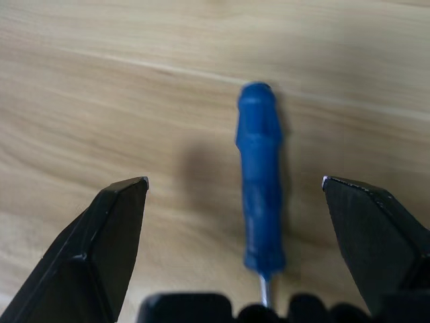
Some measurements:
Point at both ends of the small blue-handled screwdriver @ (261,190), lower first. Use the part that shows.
(266,306) and (256,82)
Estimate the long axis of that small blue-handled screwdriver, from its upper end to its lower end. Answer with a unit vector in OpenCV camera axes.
(0.01, 0.98, -0.20)
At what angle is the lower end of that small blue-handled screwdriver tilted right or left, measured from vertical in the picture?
right by 3°
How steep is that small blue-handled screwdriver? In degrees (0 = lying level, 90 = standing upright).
5°
